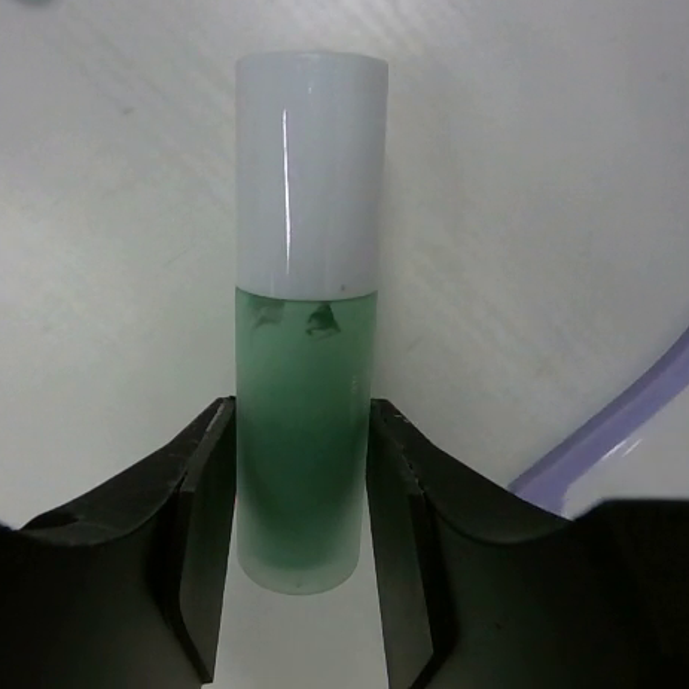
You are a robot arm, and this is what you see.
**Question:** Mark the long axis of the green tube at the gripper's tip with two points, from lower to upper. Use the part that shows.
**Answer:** (293, 593) and (314, 291)

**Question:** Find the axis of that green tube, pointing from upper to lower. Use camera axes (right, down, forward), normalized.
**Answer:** (-0.09, 0.95, 0.30)

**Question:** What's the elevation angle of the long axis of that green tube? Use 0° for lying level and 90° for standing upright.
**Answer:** 2°

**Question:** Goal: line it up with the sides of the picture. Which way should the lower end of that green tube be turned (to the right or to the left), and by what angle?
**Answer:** turn it 4° right

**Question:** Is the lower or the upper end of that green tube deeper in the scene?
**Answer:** lower

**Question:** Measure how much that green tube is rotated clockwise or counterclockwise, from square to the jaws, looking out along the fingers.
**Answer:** 5° CW

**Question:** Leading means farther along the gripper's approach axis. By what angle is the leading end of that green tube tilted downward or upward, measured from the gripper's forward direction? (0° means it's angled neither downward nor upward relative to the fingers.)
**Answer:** 57° up

